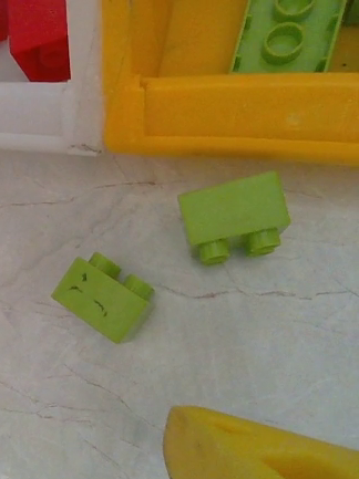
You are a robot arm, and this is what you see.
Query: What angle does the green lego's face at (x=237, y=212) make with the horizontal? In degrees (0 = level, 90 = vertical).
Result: 2 degrees
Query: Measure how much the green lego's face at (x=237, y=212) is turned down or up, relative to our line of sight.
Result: up by 12 degrees
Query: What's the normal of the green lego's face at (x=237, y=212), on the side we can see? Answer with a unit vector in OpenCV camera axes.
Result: x=-0.04, y=-0.15, z=-0.99
